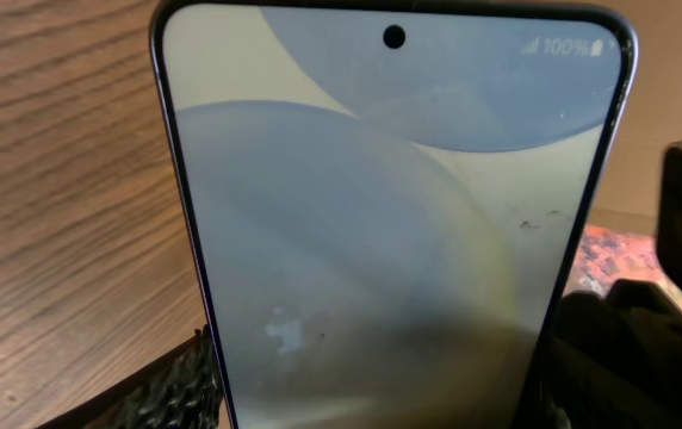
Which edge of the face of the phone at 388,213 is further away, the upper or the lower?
Lower

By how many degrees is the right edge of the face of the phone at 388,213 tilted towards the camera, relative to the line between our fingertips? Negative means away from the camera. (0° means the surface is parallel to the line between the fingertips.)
-1

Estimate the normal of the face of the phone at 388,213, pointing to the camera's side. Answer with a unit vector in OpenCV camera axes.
(-0.09, 0.41, -0.91)

